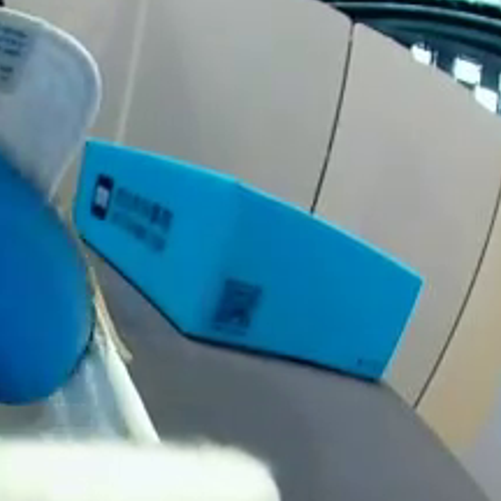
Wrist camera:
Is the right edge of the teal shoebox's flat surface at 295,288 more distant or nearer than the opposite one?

more distant

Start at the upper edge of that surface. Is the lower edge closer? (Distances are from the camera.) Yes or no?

no

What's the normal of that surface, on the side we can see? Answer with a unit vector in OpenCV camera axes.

[0.56, 0.31, -0.77]

